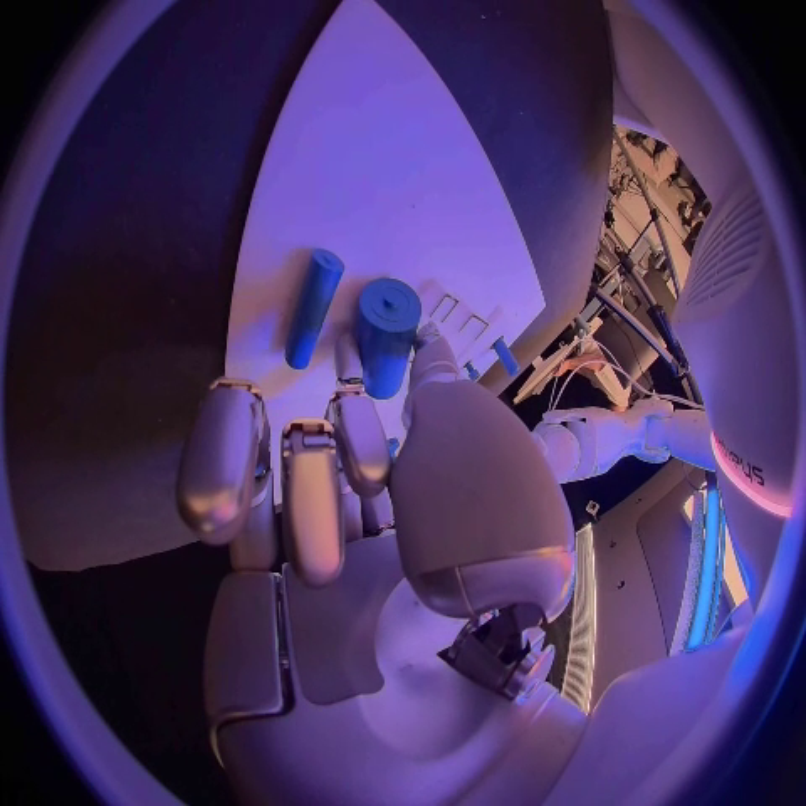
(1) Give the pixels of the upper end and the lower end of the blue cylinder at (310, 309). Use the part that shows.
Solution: (331, 252) and (293, 367)
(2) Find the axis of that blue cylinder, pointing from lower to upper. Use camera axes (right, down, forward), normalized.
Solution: [0.55, -0.59, -0.59]
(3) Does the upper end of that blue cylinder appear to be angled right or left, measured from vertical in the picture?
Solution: Right
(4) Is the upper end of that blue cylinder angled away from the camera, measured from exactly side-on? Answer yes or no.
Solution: No
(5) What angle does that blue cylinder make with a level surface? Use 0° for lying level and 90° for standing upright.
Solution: 0°
